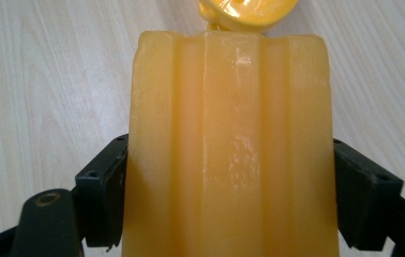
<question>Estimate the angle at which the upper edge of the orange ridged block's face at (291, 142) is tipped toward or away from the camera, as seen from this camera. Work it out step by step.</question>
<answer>Normal (right, down, forward): [-0.01, -0.11, -0.99]
Result: away by 3 deg</answer>
